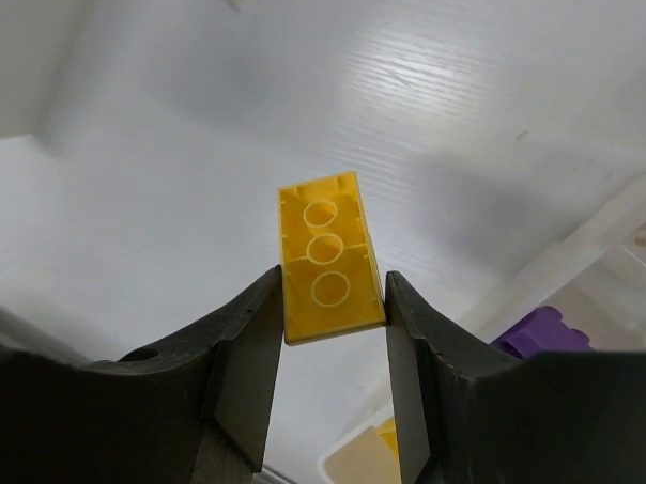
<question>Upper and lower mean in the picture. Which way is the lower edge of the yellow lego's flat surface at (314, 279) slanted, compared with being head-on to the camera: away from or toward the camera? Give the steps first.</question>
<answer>Normal (right, down, forward): (-0.24, -0.55, -0.80)
Result: toward the camera</answer>
